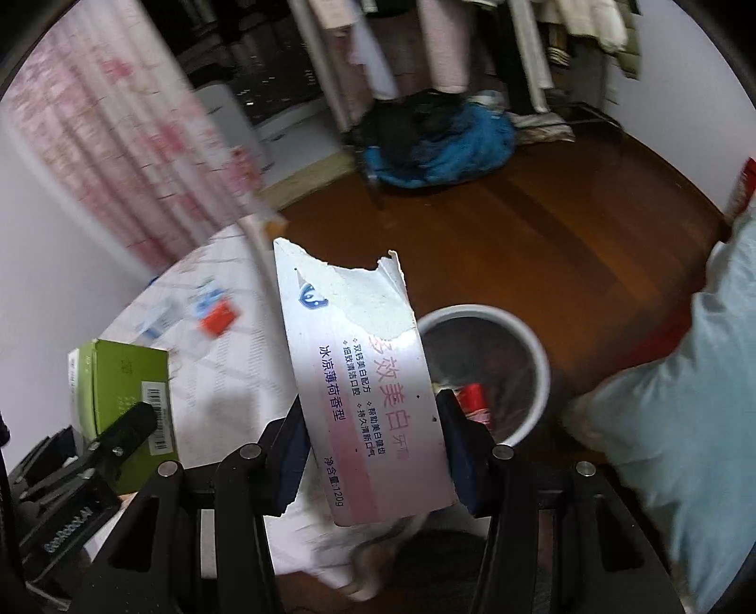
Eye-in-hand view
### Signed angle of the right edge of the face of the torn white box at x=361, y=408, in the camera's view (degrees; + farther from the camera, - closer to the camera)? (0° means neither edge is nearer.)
-5

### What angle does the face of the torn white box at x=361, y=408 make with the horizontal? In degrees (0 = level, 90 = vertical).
22°.

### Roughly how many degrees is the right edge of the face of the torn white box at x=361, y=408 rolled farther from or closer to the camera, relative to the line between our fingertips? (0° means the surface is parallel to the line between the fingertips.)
2° closer to the camera.

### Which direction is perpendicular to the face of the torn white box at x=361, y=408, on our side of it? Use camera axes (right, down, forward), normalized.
x=-0.02, y=-0.26, z=-0.97

